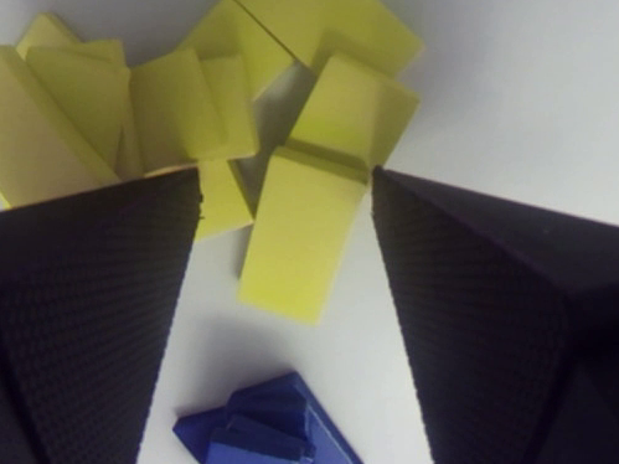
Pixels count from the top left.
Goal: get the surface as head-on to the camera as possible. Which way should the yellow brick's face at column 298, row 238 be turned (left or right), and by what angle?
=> Turn it right by 7°.
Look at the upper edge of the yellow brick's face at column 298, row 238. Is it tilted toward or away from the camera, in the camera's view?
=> Toward the camera.
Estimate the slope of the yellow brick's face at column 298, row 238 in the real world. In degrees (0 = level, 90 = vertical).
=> 4°.
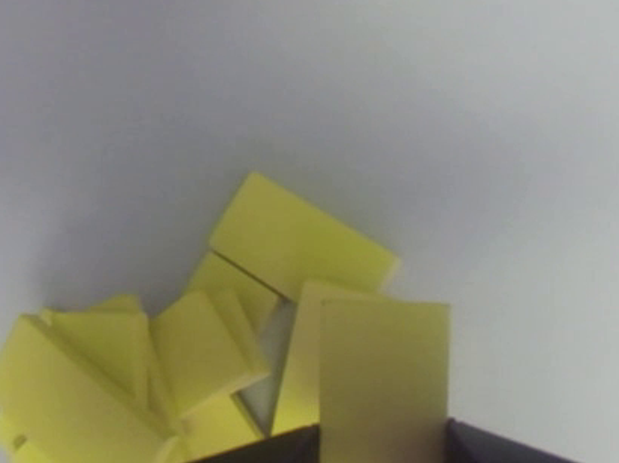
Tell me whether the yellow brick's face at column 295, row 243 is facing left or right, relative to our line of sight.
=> Left.
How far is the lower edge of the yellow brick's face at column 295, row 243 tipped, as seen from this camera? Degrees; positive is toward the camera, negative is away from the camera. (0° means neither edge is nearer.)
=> 9
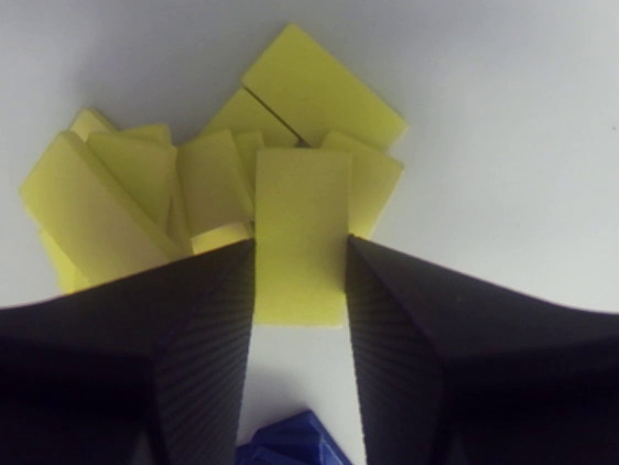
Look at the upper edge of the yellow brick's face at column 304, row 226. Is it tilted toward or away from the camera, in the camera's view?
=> Toward the camera.
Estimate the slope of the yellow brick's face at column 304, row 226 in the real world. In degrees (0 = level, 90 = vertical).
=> 10°.
